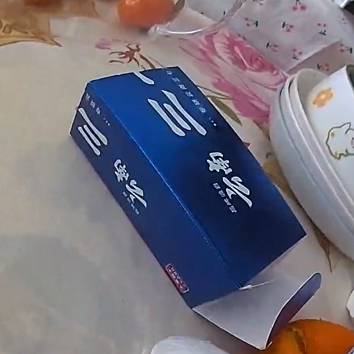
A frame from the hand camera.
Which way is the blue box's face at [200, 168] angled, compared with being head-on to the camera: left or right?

Right.

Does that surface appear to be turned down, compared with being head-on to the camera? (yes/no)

No.

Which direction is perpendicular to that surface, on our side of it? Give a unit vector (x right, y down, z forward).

[0.44, -0.53, -0.72]

